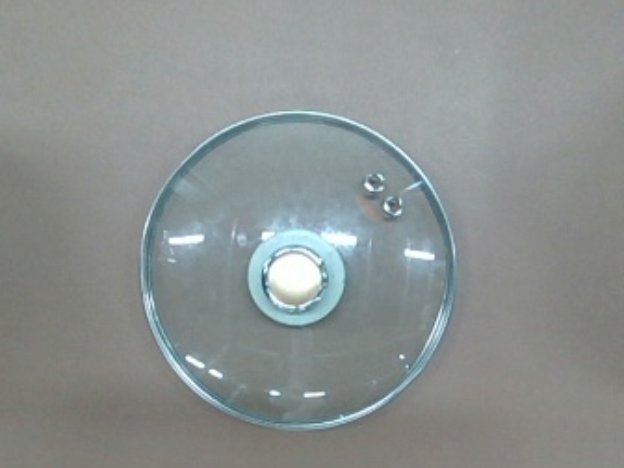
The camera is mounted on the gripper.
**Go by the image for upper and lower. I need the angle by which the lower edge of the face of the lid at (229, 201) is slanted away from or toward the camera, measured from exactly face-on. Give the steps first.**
Normal (right, down, forward): x=-0.01, y=0.00, z=-1.00
Result: 3° toward

